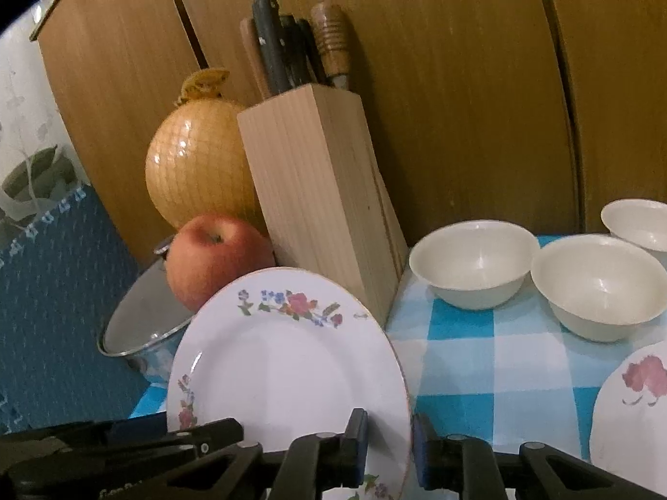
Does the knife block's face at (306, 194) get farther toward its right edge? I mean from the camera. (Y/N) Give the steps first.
Normal (right, down, forward): [-0.36, 0.30, -0.88]
Result: N
